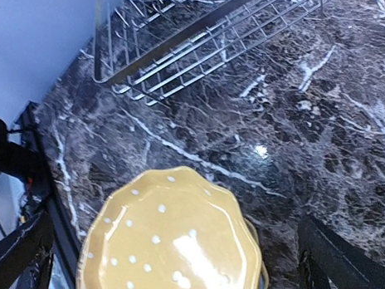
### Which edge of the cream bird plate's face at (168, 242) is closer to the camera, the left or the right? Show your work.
Normal (right, down, forward): x=-0.57, y=-0.34, z=-0.75
Result: right

